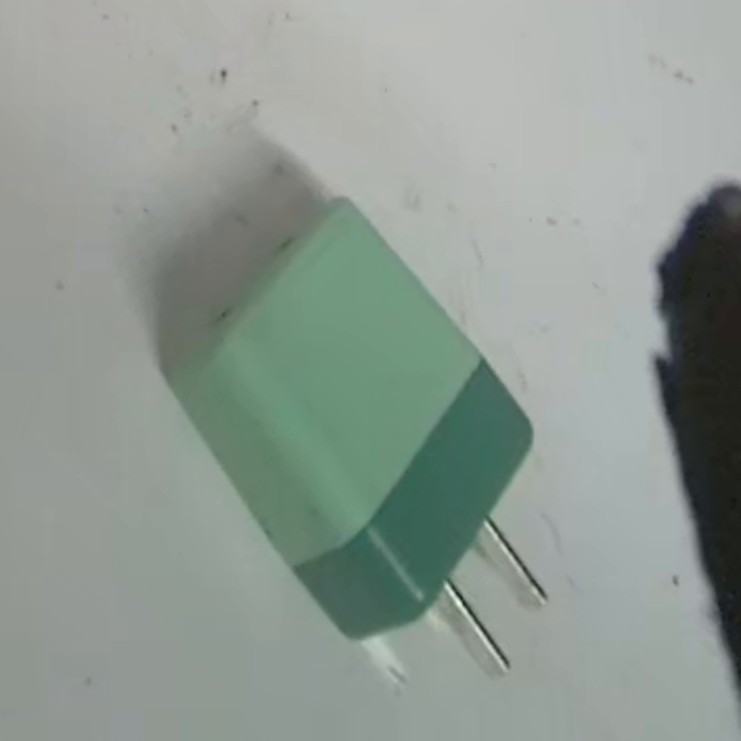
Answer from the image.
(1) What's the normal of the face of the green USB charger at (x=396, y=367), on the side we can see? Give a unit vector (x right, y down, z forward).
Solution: (0.44, -0.27, -0.86)
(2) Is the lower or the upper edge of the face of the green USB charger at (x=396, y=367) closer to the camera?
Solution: Lower
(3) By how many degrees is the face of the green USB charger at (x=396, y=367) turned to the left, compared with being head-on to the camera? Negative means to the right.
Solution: -28
